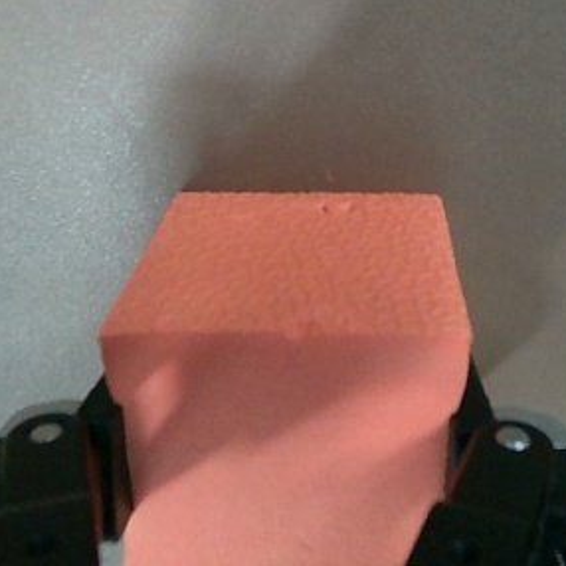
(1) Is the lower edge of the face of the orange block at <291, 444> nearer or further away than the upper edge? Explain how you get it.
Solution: Normal (right, down, forward): (-0.06, 0.48, -0.88)
Result: further away
